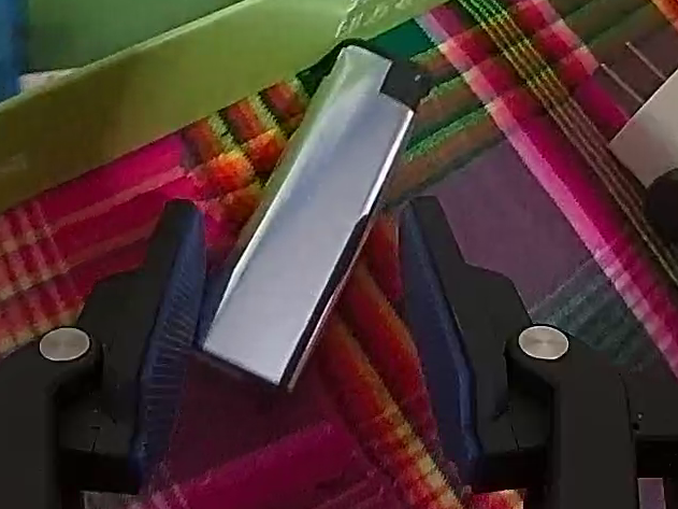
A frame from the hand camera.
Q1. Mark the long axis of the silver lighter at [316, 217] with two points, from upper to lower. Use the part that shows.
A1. [386, 56] and [243, 376]

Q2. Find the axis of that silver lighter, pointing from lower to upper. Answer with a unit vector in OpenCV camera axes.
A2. (0.36, -0.88, 0.31)

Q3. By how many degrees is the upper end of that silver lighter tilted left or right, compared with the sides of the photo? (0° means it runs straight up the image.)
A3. Right by 24 deg

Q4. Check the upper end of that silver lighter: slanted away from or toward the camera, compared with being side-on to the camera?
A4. Away

